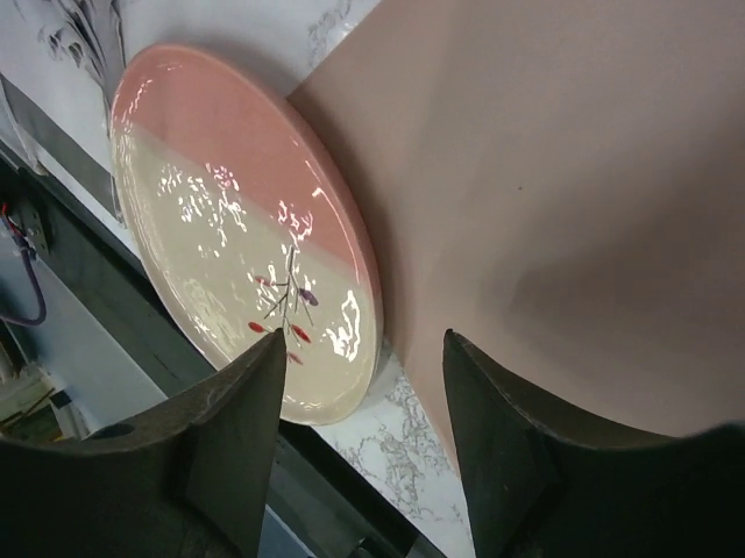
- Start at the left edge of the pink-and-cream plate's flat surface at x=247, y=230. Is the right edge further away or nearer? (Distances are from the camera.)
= Nearer.
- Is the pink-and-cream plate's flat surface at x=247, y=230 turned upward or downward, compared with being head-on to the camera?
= Down.
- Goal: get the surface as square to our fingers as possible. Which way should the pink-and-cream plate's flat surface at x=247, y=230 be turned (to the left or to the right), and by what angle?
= Turn it 40° right.
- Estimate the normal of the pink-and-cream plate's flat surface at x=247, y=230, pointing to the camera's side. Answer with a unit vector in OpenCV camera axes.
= (-0.62, 0.42, -0.66)
